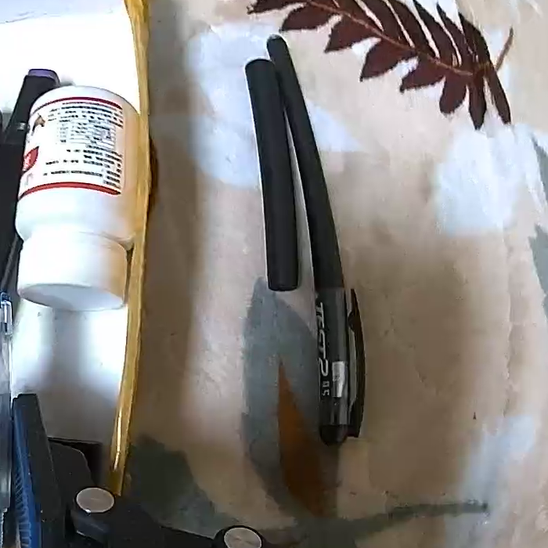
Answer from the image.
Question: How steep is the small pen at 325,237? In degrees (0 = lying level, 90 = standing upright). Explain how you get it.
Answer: Ends: upper 269,37; lower 340,444
Axis, lower to upper (right, down, forward): [-0.11, -0.96, 0.26]
Up: [0.16, -0.30, -0.94]
Result: 1 degree.

